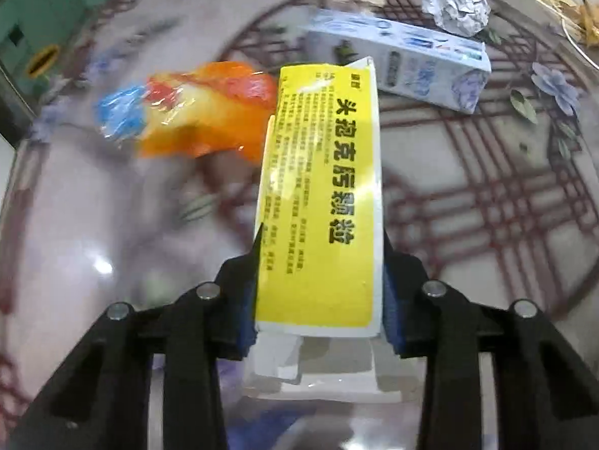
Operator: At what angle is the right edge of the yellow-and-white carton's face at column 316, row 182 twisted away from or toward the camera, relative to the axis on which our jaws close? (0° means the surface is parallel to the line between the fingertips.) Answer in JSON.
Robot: {"direction": "toward", "degrees": 2}
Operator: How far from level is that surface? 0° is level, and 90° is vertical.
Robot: 4 degrees
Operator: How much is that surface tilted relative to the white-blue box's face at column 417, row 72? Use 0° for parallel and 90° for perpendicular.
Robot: 85 degrees
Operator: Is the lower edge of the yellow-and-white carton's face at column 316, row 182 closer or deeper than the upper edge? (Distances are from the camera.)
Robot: closer
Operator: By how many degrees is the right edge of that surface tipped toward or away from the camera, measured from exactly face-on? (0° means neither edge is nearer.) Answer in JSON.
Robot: {"direction": "toward", "degrees": 2}
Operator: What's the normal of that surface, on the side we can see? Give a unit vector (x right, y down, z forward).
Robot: (-0.08, -0.30, -0.95)
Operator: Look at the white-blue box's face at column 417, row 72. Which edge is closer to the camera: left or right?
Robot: the right edge
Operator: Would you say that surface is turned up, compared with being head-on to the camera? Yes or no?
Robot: no
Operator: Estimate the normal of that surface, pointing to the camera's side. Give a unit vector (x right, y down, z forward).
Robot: (-0.36, 0.87, -0.33)
